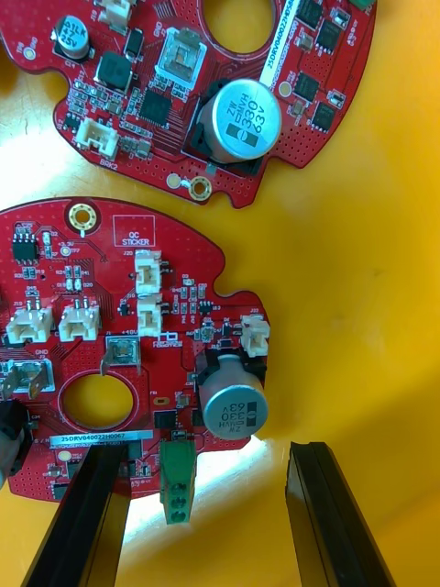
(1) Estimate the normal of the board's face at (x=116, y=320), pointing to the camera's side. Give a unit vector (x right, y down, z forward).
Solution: [0.17, 0.35, -0.92]
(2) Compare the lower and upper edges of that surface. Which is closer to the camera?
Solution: upper
